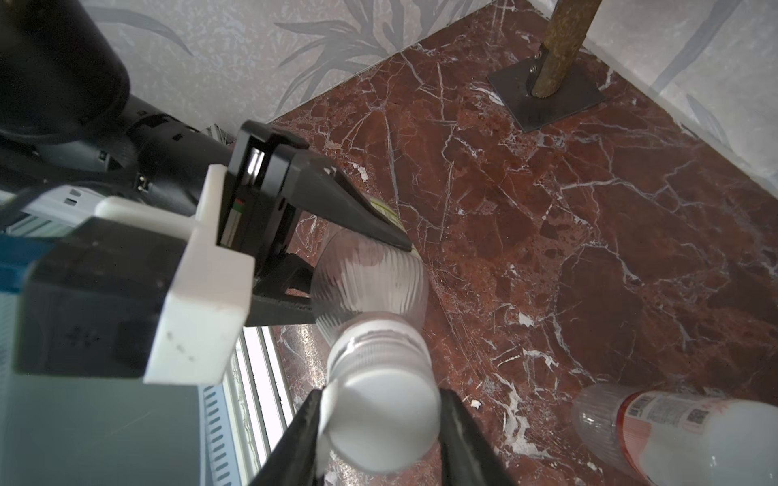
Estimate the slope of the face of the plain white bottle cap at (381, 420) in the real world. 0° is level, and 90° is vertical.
31 degrees
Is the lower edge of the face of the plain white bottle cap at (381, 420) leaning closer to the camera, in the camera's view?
No
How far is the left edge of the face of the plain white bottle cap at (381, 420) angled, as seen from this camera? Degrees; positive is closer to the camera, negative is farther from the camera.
6
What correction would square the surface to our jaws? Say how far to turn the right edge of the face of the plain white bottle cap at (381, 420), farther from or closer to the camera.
Turn it closer to the camera by 5 degrees
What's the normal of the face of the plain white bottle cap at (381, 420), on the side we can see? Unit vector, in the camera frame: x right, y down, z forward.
[0.12, 0.10, -0.99]
